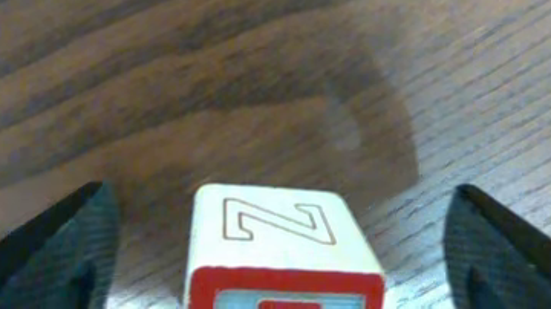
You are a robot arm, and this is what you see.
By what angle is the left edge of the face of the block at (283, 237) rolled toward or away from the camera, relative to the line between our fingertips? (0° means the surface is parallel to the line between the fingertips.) Toward the camera by 6 degrees
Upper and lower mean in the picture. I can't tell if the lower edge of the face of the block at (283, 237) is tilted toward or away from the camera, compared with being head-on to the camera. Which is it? Toward the camera
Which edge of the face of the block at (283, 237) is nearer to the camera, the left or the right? The left edge
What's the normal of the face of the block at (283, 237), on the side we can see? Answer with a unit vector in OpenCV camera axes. [0.12, -0.94, -0.32]
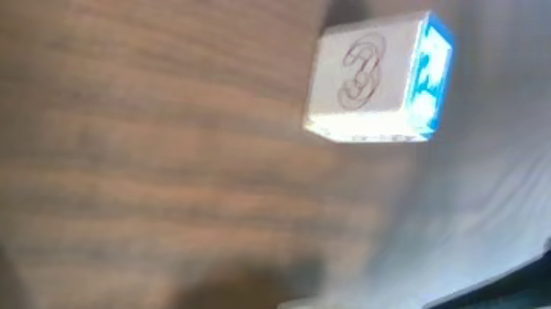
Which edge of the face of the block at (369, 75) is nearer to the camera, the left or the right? The right edge
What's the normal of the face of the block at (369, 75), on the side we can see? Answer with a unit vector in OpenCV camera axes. [-0.50, -0.19, -0.84]
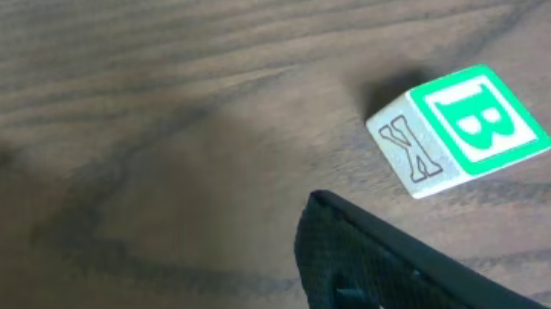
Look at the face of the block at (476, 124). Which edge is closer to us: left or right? The left edge
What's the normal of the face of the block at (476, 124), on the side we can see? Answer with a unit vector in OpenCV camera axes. [0.25, -0.25, -0.94]
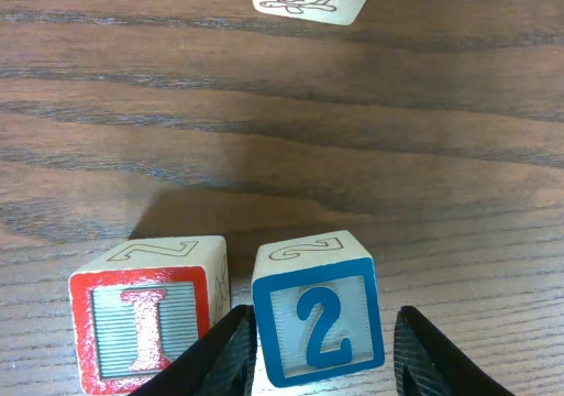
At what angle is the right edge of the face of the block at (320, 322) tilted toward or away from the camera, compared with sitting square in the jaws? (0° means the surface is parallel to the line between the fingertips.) Away from the camera by 8 degrees
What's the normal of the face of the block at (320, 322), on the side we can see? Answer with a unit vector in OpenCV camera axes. [0.04, 0.00, -1.00]
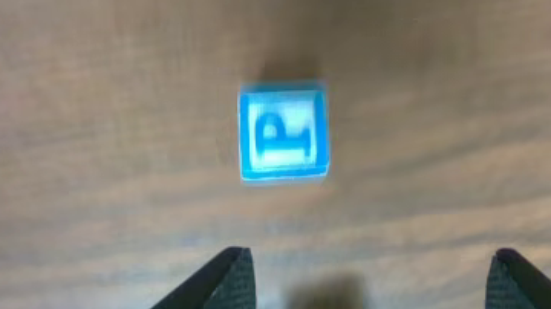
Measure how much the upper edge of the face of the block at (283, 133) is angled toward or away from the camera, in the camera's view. Away from the camera by 3 degrees
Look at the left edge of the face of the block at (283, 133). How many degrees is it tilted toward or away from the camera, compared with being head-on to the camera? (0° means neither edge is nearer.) Away from the camera by 3 degrees
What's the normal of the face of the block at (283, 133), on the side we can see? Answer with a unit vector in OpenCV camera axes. [-0.08, -0.01, -1.00]
